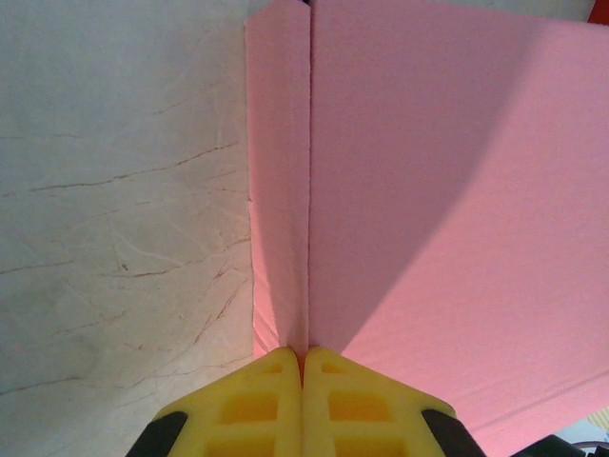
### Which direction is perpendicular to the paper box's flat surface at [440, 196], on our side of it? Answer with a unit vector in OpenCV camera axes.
x=0.45, y=0.32, z=-0.83

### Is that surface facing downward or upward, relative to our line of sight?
down

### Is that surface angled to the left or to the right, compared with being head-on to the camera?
right

